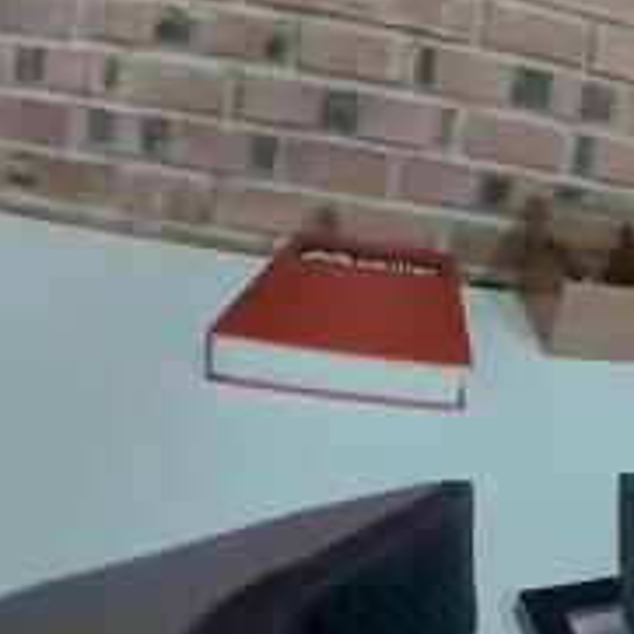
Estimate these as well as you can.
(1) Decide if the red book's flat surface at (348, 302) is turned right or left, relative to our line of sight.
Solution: Right.
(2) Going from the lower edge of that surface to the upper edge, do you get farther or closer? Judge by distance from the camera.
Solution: Farther.
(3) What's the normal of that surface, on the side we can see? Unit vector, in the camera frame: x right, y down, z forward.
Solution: x=0.08, y=-0.90, z=-0.43
